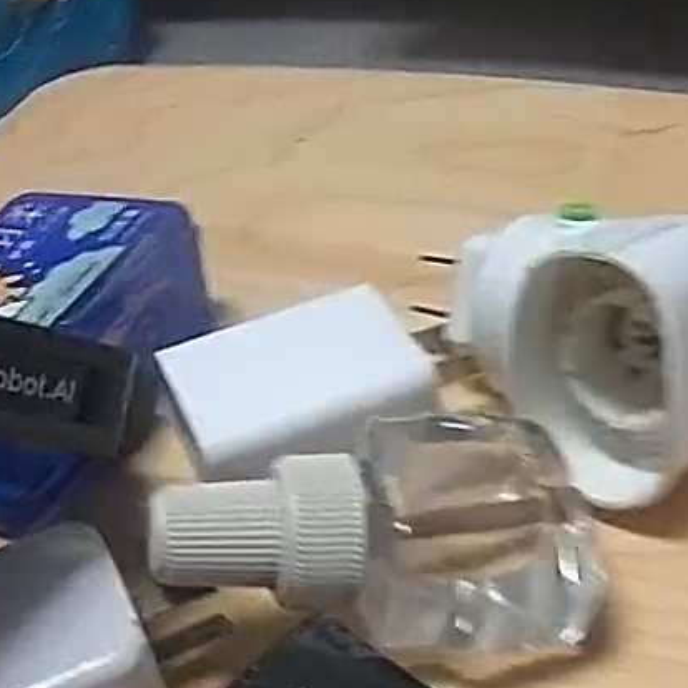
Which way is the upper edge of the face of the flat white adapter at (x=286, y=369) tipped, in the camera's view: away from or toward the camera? away
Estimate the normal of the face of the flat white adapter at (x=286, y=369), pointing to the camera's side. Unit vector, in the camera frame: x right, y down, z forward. [-0.12, -0.79, -0.60]
